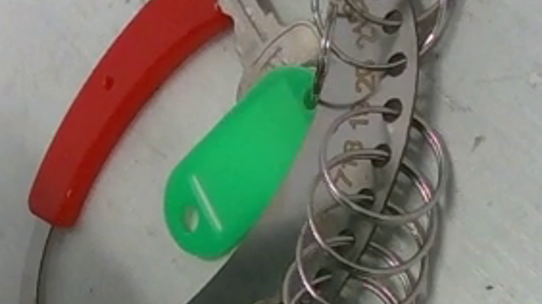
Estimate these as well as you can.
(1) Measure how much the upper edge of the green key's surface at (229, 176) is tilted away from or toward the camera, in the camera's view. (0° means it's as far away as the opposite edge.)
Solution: away by 5°
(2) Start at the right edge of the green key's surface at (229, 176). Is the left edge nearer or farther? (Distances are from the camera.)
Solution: farther
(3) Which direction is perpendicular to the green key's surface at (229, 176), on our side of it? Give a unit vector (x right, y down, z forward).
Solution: x=-0.63, y=-0.09, z=-0.77
